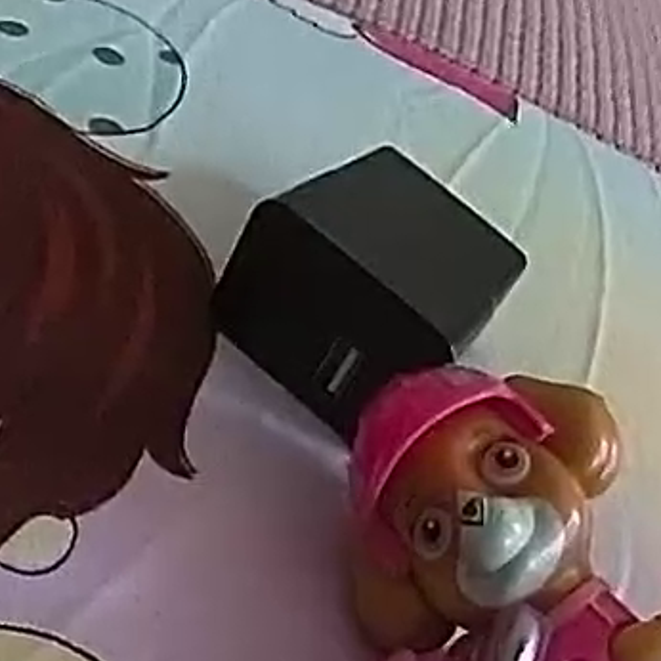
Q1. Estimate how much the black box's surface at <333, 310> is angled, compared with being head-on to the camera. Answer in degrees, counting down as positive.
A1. 16

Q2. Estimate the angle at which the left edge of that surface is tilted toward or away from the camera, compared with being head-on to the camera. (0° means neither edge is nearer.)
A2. 27 degrees away.

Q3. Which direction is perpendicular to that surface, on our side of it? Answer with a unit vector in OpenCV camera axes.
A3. x=-0.44, y=0.26, z=-0.86

